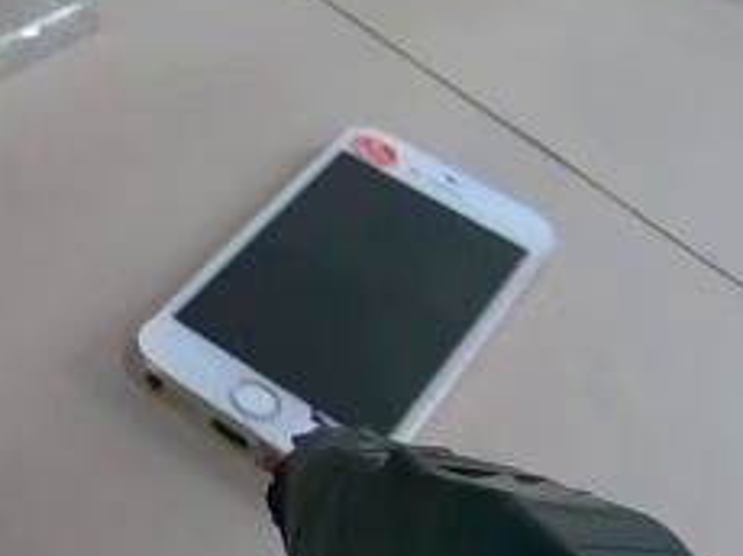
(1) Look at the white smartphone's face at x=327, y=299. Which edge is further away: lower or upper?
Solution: the upper edge
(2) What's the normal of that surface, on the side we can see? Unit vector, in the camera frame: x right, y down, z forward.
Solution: x=0.41, y=-0.67, z=-0.62
